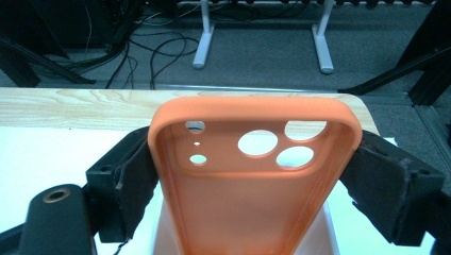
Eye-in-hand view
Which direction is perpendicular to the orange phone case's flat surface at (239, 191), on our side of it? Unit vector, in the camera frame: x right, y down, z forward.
[0.00, 0.59, -0.80]
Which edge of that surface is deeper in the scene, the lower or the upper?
Lower
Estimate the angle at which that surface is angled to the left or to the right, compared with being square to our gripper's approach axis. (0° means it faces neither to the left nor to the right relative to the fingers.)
0°
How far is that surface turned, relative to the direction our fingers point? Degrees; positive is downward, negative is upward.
19
